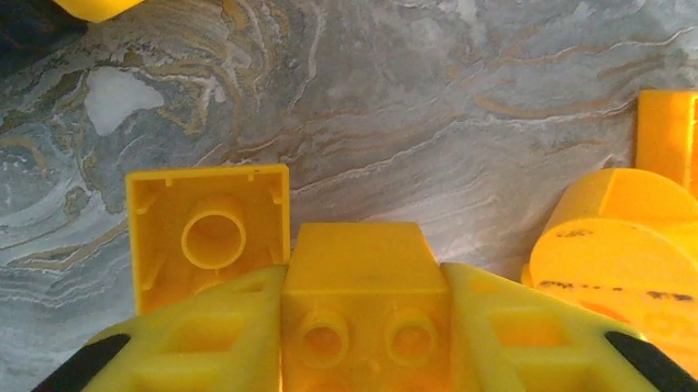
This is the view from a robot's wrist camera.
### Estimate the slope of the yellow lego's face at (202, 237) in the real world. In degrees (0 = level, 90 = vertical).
6 degrees.

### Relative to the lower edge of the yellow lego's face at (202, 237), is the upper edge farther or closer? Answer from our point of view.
Closer.

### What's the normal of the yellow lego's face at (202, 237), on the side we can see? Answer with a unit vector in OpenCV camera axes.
[0.16, 0.28, -0.95]

